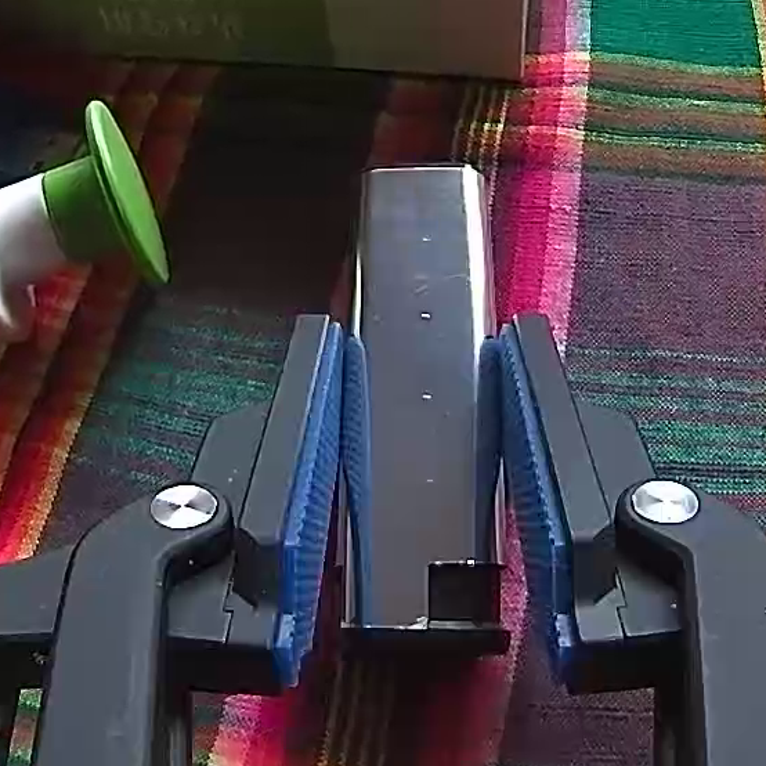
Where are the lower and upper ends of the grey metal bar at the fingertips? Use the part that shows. (425, 654) and (416, 165)
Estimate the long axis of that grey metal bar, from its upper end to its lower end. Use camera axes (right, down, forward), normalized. x=-0.01, y=0.91, z=-0.42
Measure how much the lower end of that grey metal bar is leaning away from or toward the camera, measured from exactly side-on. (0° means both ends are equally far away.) Toward the camera by 25 degrees
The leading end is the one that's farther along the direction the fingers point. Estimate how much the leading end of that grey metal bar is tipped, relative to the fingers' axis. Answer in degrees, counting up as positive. 33
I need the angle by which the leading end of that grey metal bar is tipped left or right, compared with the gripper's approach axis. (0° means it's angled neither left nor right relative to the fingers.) Left by 1 degree
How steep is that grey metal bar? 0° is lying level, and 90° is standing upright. 2 degrees
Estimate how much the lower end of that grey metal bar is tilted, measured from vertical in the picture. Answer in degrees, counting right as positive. 1
